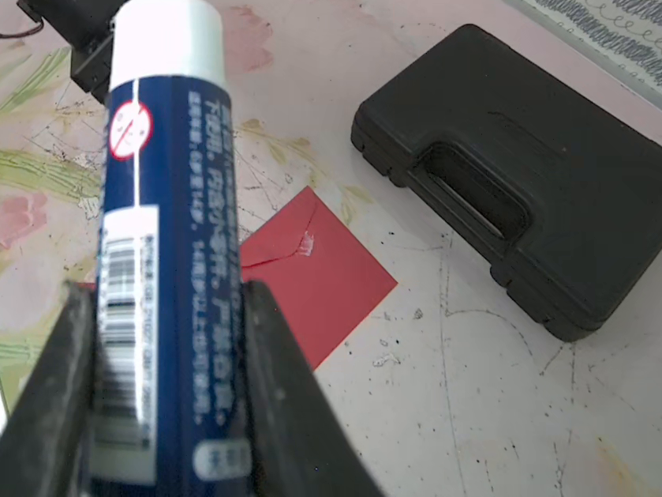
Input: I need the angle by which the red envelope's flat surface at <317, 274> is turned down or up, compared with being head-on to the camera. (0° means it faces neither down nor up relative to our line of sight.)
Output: up by 21 degrees
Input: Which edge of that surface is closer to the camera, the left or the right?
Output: the left edge
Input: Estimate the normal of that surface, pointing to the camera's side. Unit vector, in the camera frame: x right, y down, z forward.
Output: (0.17, -0.39, -0.90)
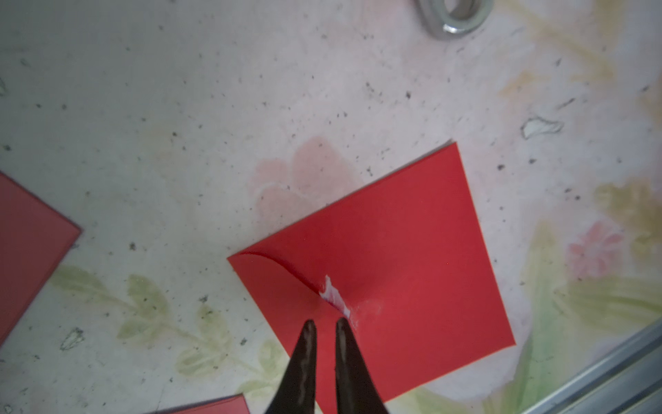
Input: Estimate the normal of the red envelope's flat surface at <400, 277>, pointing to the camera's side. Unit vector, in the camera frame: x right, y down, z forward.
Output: (0.08, 0.27, -0.96)
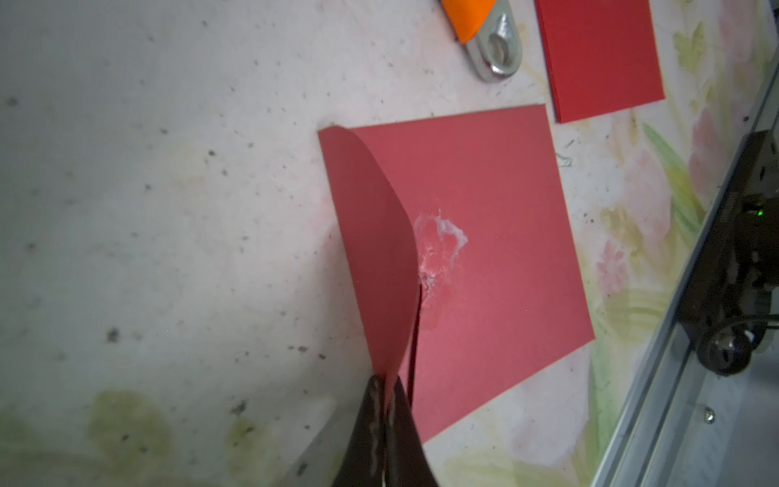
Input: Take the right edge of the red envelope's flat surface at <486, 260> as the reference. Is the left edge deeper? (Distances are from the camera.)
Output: nope
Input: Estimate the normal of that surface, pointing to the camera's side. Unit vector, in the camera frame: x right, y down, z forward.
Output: (0.43, 0.02, -0.90)
